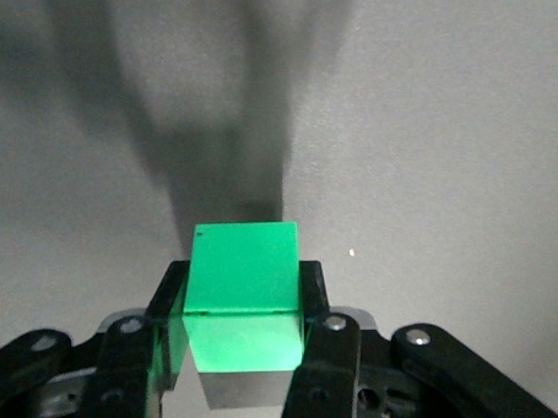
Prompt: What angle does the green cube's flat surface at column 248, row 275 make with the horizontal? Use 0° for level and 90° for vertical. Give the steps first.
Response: Normal (right, down, forward): x=0.00, y=-0.67, z=-0.74
Up: x=0.08, y=0.73, z=-0.68
Result: 89°

